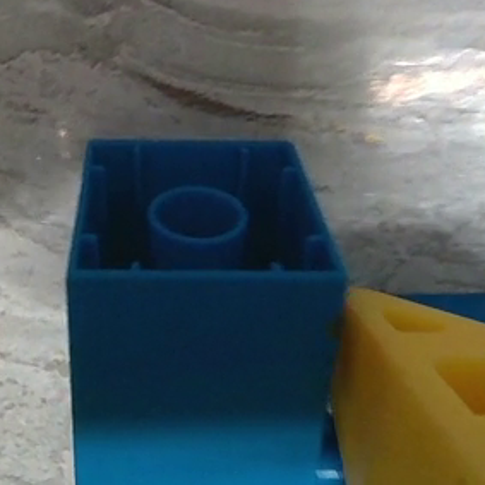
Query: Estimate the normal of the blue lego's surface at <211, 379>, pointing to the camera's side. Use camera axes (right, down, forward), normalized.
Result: (0.14, 0.62, -0.77)
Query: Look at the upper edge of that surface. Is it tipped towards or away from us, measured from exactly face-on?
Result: towards
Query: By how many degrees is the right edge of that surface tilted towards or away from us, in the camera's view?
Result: 8 degrees away
